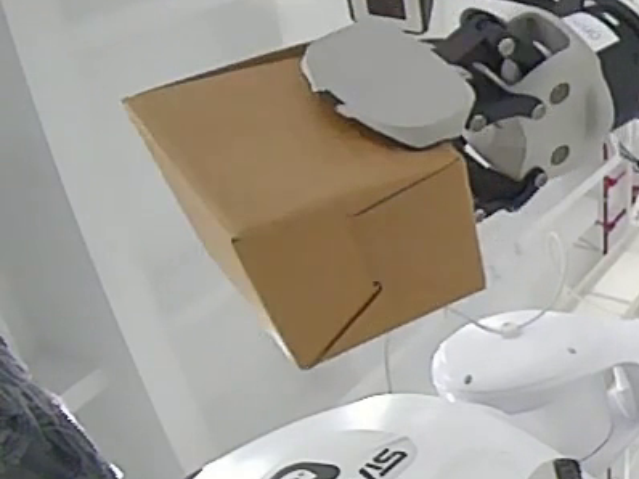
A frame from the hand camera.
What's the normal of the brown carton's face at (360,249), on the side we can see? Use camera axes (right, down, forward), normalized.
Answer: (0.42, 0.63, -0.66)
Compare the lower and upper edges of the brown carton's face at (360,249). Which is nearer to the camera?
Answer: upper
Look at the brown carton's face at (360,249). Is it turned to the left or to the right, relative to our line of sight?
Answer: right
